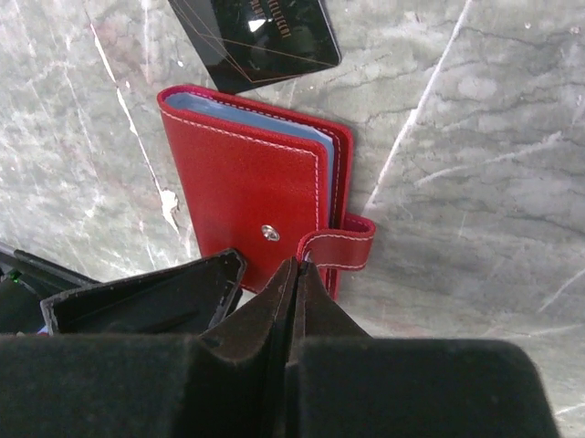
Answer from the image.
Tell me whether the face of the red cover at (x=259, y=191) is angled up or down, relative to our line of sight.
Down.
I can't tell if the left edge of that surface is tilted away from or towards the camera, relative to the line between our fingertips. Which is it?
Away from the camera.
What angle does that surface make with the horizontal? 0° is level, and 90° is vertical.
2 deg.
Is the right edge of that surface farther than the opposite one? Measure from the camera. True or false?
False.
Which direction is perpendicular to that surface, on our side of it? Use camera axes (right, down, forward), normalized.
x=-0.46, y=0.64, z=-0.62
